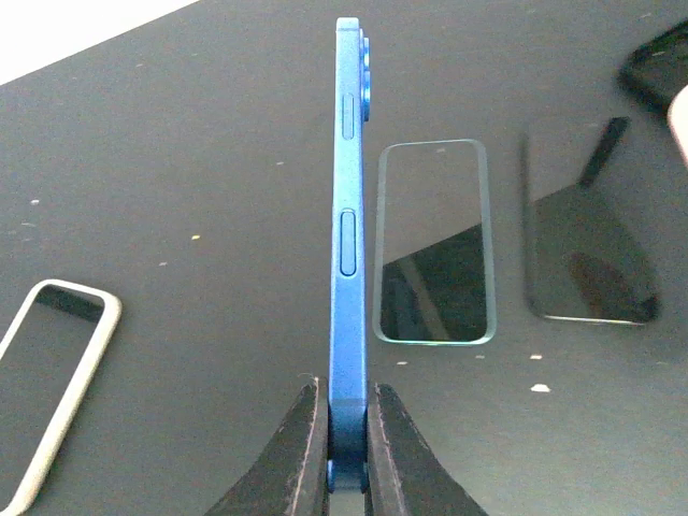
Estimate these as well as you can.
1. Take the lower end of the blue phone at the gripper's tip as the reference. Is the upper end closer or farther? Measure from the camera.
farther
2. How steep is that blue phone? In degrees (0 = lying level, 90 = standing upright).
2°
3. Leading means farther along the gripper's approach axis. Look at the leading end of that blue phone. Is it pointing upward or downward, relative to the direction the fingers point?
upward
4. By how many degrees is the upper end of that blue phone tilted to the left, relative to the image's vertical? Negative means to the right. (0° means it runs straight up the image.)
0
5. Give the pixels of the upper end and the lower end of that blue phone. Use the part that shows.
<350, 18> and <347, 490>
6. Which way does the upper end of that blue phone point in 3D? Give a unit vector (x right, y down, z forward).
[0.01, -0.90, 0.44]
